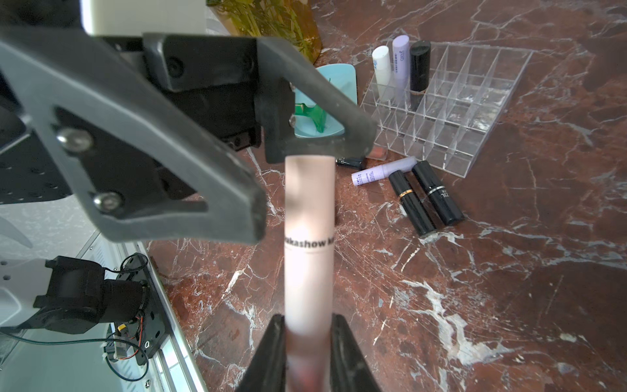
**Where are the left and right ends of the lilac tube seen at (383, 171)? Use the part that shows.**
(352, 181) and (416, 160)

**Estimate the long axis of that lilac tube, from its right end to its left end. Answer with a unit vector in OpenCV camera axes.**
(-0.92, 0.27, 0.27)

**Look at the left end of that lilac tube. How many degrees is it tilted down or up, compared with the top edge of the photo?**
down by 18°

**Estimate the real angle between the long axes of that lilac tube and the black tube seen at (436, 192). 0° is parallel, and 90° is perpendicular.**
80°

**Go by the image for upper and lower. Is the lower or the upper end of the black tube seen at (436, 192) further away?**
the upper end

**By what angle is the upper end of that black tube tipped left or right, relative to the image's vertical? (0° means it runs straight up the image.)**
left by 33°

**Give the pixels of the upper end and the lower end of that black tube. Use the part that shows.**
(417, 163) and (456, 223)

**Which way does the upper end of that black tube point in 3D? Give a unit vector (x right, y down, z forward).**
(-0.27, -0.81, 0.51)

